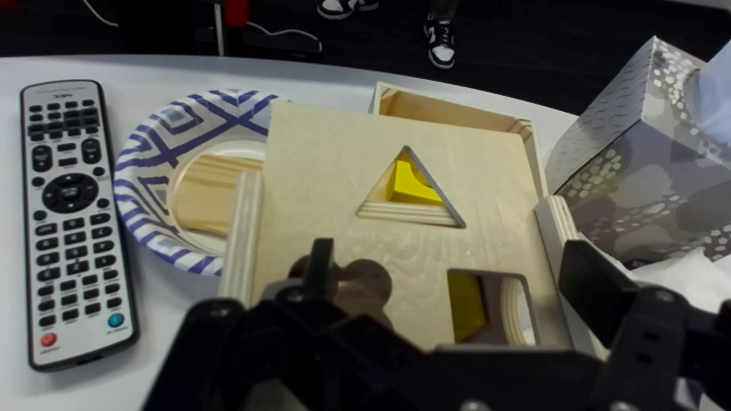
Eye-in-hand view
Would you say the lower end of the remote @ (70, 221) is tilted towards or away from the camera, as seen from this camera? Towards the camera
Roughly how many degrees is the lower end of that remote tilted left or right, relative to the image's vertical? 4° right
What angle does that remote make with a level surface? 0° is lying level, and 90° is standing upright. 0°
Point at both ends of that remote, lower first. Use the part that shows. (80, 364) and (61, 77)
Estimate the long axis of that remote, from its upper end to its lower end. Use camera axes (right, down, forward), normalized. (0.37, 0.82, -0.45)
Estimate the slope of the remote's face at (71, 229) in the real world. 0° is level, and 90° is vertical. 1°
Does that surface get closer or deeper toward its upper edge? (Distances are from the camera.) Deeper
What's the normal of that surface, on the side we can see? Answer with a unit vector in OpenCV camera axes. (0.19, -0.54, -0.82)
